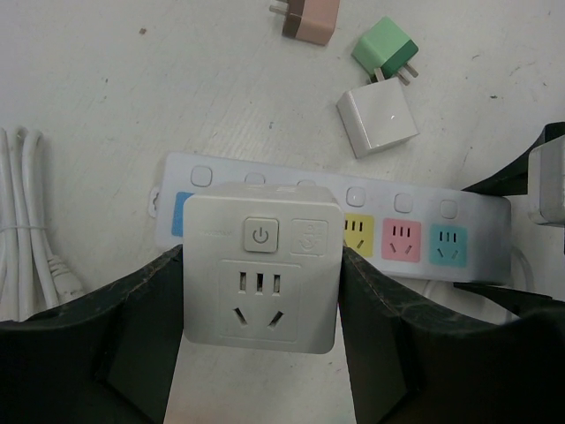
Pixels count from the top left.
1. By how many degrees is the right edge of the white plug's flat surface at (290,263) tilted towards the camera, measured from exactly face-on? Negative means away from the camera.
2
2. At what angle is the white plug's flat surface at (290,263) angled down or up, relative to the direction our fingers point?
Up by 45°
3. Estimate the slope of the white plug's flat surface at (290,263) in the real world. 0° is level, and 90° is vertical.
17°
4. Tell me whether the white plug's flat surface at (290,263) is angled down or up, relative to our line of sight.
Down
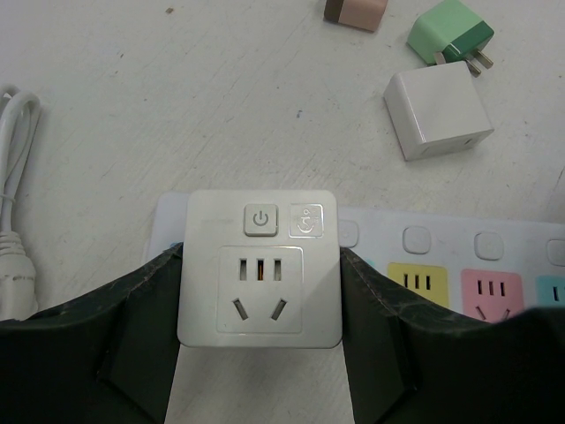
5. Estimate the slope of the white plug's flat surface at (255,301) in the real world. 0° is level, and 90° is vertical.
2°
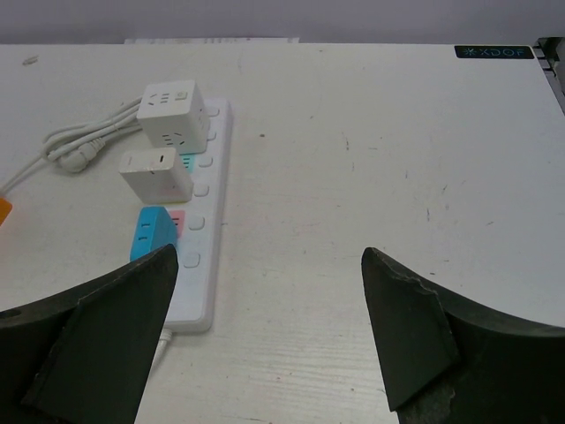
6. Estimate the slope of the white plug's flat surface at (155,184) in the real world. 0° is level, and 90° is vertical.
89°
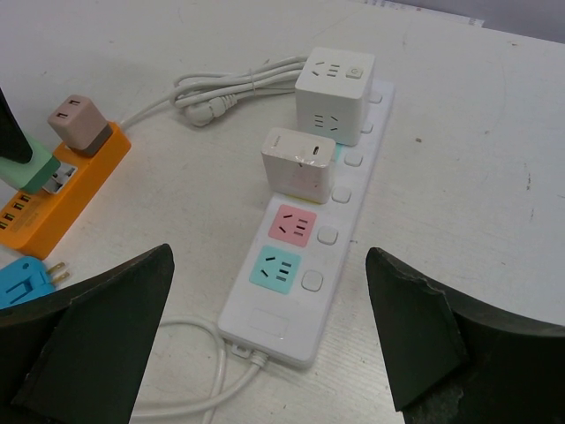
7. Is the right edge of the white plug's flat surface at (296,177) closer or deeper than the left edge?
Closer
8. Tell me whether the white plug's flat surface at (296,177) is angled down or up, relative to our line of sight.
Down
